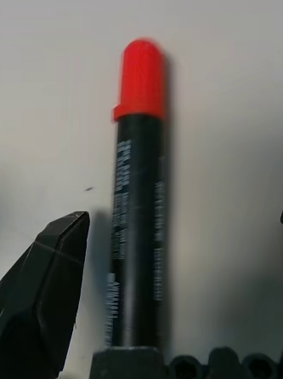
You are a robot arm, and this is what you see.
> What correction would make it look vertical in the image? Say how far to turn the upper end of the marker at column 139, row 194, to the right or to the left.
Turn it left by 3°
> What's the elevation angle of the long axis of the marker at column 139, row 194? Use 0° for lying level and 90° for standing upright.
2°
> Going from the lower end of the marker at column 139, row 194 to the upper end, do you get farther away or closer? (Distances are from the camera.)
Farther away
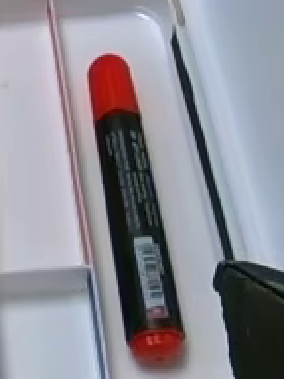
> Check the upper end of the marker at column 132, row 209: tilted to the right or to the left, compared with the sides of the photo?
Left
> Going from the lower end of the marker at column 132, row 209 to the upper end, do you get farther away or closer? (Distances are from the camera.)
Farther away
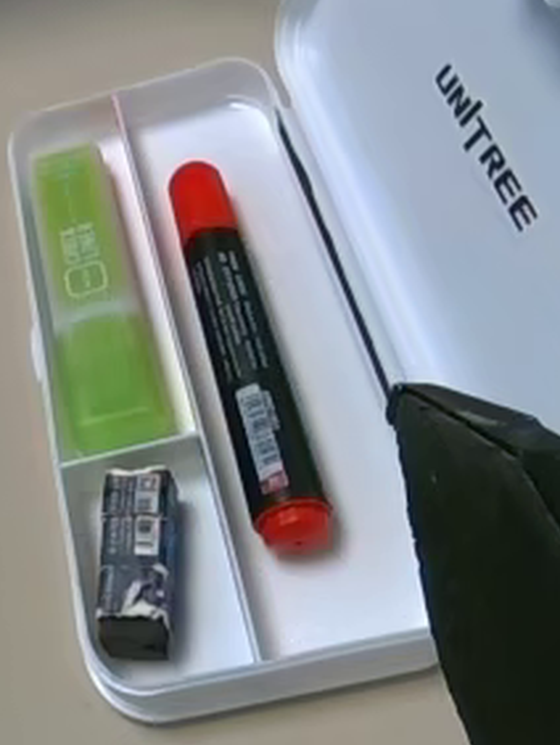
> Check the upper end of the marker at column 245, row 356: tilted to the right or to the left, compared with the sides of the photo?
Left
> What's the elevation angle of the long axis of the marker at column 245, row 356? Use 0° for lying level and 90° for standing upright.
0°
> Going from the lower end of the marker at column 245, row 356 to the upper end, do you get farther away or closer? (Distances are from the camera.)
Farther away
